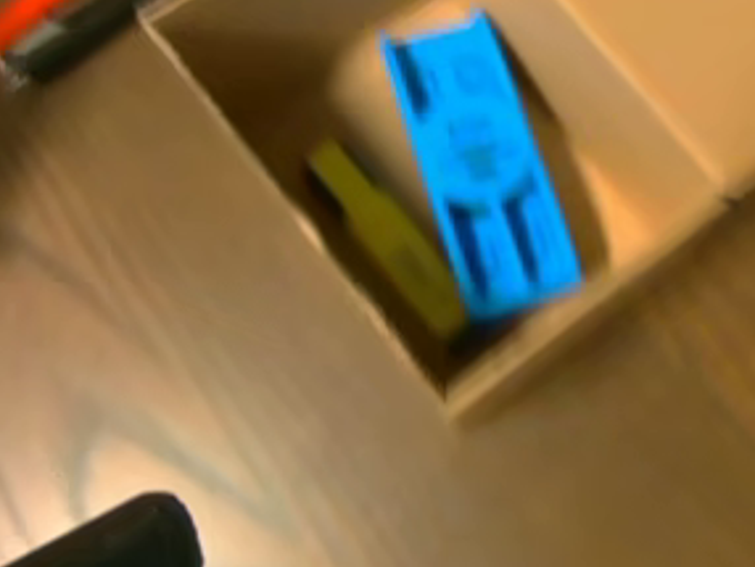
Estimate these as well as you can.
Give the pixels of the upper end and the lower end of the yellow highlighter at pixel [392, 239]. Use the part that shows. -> [318, 147] and [463, 328]
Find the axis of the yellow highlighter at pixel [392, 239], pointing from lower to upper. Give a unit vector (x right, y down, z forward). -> [-0.58, -0.76, 0.29]
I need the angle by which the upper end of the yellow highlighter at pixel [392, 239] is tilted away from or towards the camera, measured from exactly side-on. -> away by 19 deg
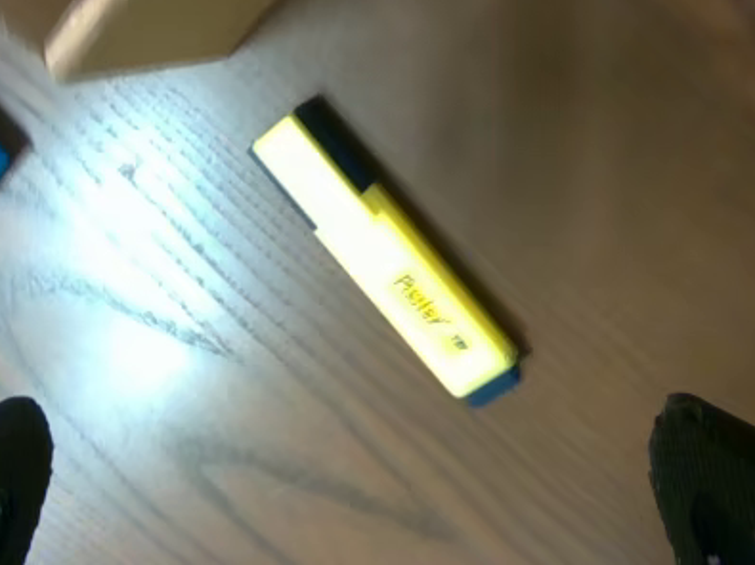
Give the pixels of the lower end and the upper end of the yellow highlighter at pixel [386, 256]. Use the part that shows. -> [498, 398] and [280, 121]
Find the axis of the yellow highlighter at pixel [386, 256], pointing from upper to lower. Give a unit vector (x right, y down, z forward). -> [0.60, 0.76, 0.26]
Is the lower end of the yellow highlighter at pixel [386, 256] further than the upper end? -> yes
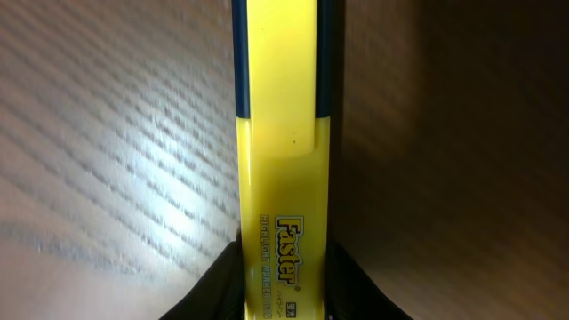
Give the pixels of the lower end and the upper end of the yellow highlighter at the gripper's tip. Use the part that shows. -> [280, 319] and [286, 0]
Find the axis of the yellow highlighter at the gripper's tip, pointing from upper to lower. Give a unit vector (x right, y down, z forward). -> [-0.02, 0.98, 0.22]
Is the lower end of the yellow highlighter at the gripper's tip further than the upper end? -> yes
